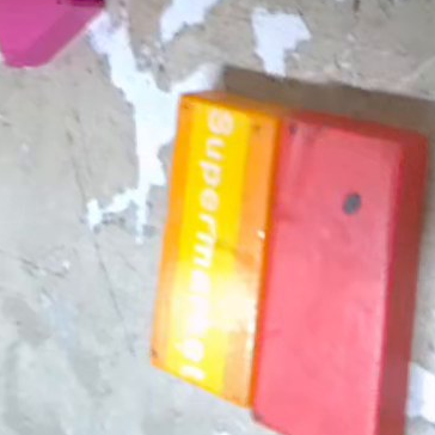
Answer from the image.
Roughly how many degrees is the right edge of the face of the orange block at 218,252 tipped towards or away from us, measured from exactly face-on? towards us by 35 degrees
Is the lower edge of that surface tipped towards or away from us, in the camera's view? away from us
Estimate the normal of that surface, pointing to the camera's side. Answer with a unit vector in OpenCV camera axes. x=-0.57, y=0.16, z=-0.81
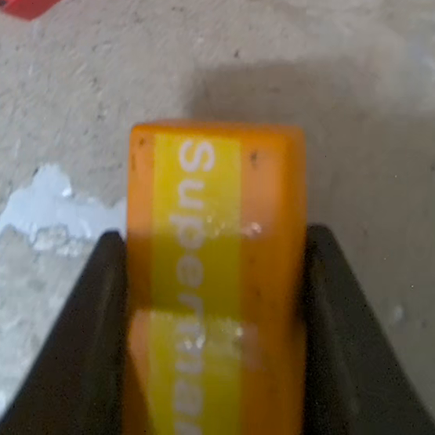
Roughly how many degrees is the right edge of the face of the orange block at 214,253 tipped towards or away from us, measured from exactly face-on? towards us by 13 degrees
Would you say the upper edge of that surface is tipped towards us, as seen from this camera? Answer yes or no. yes
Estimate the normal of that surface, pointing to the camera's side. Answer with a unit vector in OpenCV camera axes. x=-0.20, y=0.32, z=-0.93
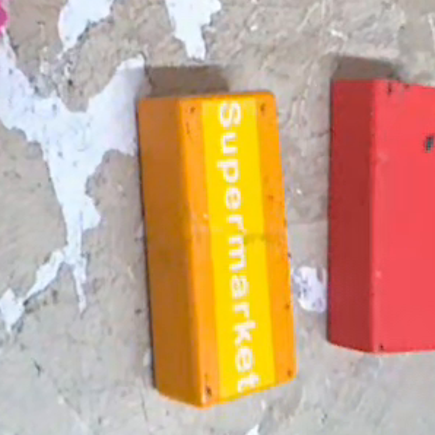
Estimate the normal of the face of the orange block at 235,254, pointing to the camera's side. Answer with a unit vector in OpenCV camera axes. x=0.66, y=0.05, z=-0.75
